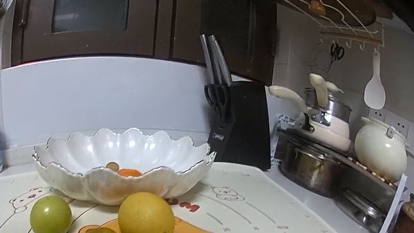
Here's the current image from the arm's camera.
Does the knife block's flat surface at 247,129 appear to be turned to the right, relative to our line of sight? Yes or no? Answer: yes
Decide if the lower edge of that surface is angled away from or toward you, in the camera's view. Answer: away
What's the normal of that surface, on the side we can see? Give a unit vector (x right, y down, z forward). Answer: [0.47, 0.13, -0.88]
